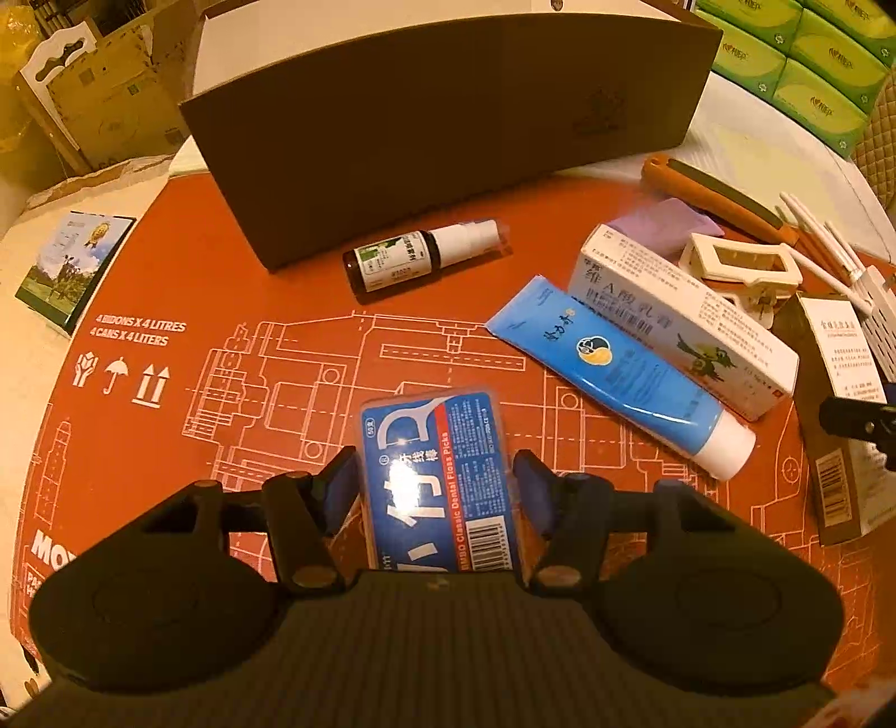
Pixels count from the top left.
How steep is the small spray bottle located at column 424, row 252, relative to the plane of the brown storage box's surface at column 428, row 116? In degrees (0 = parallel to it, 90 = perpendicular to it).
0°

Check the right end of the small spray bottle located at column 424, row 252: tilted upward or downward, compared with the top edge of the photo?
upward

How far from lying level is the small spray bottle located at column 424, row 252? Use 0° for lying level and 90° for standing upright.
5°

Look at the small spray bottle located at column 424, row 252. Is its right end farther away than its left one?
yes

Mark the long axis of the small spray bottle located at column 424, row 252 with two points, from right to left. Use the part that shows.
column 503, row 230 and column 347, row 276

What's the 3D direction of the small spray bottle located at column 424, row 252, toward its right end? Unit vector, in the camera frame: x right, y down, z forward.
(0.91, -0.34, 0.24)

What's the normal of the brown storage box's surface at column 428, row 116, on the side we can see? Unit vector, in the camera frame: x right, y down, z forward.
(0.42, 0.83, -0.38)

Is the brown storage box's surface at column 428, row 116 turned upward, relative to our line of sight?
no

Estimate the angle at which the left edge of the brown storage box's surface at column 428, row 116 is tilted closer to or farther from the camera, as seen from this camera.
27° closer to the camera

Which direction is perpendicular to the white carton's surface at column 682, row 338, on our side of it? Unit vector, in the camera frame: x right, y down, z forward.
(-0.61, 0.70, -0.37)

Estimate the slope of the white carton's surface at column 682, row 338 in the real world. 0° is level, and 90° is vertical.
88°

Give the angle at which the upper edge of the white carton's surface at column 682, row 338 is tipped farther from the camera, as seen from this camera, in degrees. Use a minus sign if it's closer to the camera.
-45

